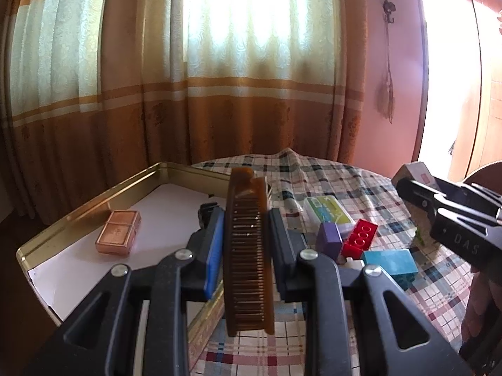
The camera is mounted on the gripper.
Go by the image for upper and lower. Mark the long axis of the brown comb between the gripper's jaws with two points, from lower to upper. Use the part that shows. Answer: (247,336) and (246,166)
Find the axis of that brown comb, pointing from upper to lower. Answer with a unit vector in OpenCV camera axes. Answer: x=0.02, y=0.81, z=-0.58
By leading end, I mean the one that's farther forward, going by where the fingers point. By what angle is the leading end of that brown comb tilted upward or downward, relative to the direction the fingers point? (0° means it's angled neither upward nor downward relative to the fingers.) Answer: 32 degrees up.
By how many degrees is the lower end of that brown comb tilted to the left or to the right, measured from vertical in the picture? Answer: 0 degrees.
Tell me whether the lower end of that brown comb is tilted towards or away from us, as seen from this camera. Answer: Towards.
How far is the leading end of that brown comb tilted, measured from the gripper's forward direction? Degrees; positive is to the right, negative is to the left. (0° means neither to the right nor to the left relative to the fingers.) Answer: 0
